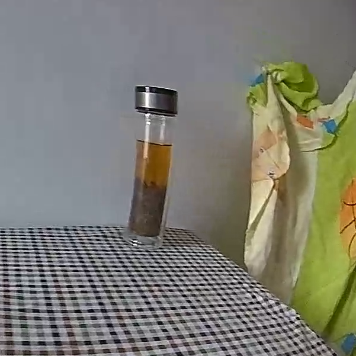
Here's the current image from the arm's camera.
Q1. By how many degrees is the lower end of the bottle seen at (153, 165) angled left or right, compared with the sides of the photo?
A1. left by 5°

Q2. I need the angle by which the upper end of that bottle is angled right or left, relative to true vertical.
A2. left by 1°

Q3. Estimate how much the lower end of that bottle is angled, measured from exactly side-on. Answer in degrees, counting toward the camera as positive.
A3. -7

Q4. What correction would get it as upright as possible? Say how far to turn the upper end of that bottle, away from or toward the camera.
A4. turn it toward the camera by 1°

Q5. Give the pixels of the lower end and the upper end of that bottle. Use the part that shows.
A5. (142, 245) and (156, 86)

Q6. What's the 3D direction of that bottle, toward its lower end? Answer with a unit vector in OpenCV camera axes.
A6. x=-0.14, y=0.98, z=0.13

